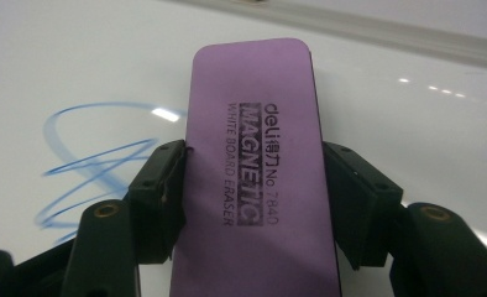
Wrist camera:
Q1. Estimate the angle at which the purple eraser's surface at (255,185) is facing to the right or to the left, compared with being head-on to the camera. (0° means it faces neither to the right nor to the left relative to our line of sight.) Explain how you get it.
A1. Normal (right, down, forward): x=-0.07, y=-0.32, z=-0.95
Result: 2° to the left

